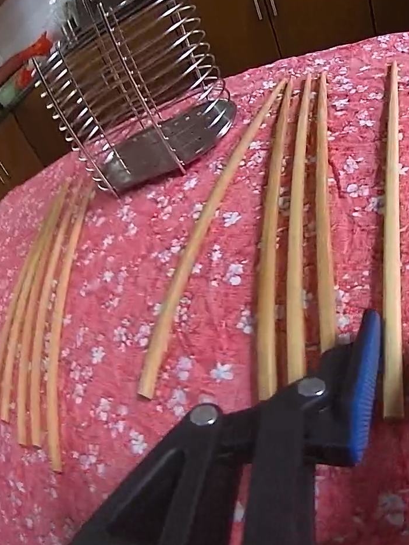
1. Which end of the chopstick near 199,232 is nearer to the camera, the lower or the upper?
Lower
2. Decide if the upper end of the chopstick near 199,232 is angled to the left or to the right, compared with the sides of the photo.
Right
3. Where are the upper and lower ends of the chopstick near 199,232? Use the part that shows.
283,80 and 144,396
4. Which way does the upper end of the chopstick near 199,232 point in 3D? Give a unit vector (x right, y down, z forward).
[0.34, -0.83, 0.44]
